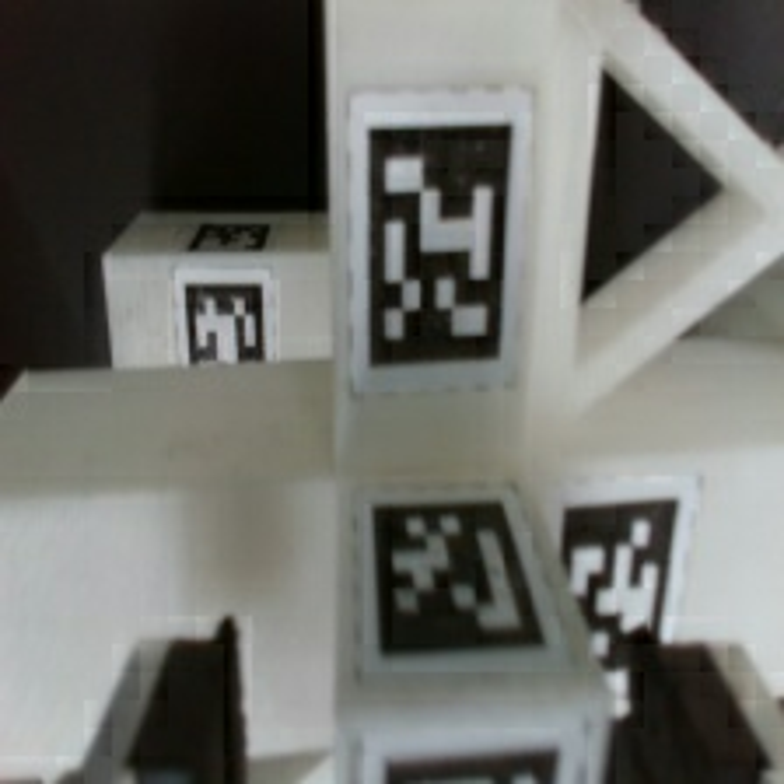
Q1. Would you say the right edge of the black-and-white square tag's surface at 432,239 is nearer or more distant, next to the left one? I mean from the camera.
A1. more distant

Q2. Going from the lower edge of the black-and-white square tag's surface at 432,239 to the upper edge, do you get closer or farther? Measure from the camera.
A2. closer

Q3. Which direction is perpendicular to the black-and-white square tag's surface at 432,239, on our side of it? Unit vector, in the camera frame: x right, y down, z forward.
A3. [0.10, 0.36, -0.93]

